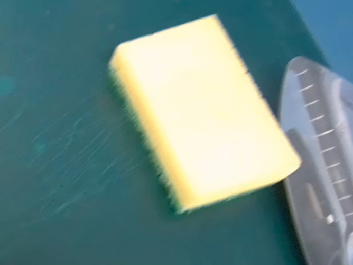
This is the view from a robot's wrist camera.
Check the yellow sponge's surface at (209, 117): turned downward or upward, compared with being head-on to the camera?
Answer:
Up.
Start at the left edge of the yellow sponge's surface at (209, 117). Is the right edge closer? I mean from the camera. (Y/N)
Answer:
N
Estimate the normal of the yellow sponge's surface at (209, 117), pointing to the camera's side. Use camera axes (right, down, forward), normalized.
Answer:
(0.41, -0.54, -0.73)
